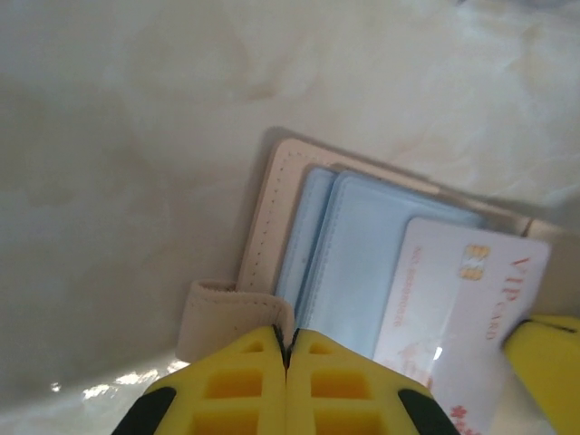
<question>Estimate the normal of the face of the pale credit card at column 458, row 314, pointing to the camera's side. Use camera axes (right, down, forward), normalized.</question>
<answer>[0.21, 0.16, -0.96]</answer>
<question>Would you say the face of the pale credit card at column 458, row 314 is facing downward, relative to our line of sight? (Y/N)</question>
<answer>Y</answer>
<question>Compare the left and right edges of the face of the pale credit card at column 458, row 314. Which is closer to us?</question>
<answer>left</answer>
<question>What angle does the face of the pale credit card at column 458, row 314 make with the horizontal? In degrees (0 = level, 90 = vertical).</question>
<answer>10 degrees</answer>
